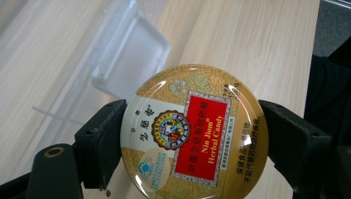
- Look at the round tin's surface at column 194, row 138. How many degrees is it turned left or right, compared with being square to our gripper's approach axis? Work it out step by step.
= Normal (right, down, forward): x=-0.02, y=-0.10, z=-0.99
Fingers: x=0.00, y=-0.30, z=0.95
Result: left by 1°
